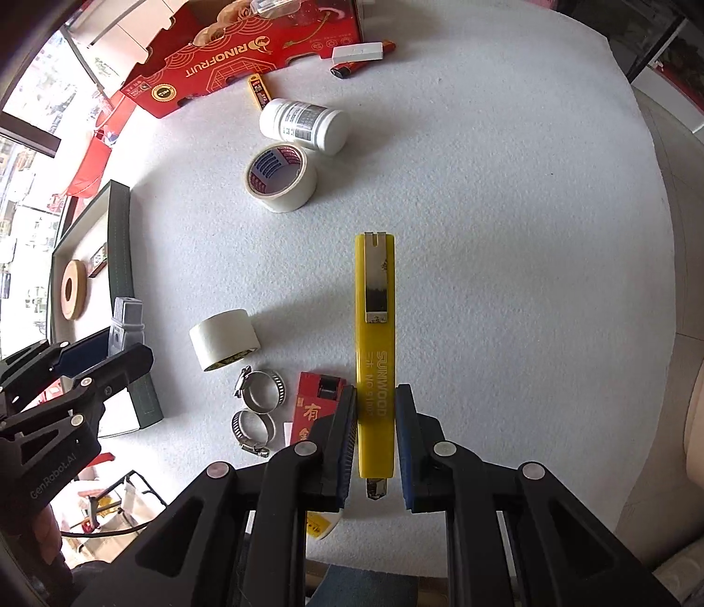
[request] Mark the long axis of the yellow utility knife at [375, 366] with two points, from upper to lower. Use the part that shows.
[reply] [372, 232] and [377, 499]
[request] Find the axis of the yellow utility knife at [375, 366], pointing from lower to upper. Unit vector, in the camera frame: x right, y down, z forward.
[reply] (-0.01, -1.00, 0.06)
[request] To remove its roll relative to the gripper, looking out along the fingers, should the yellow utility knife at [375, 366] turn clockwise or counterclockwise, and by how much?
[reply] turn it 1 degree clockwise
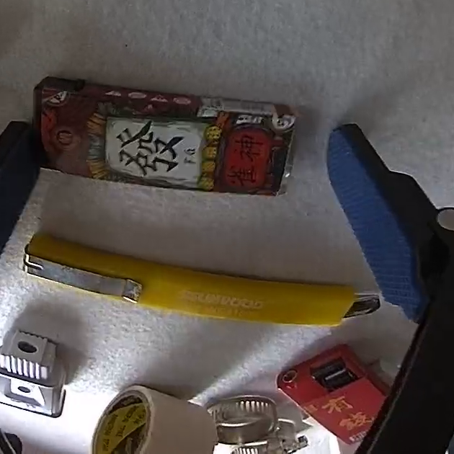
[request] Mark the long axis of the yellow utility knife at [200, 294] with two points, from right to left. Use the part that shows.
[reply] [379, 306] and [25, 252]
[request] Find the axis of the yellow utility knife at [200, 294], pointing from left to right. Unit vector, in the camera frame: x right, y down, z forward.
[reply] (0.94, 0.18, 0.29)
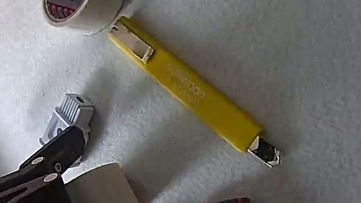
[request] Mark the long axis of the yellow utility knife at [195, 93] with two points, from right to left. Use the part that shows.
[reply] [279, 163] and [114, 23]
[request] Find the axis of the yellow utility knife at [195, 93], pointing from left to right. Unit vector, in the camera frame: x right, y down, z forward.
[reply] (0.70, 0.60, -0.40)
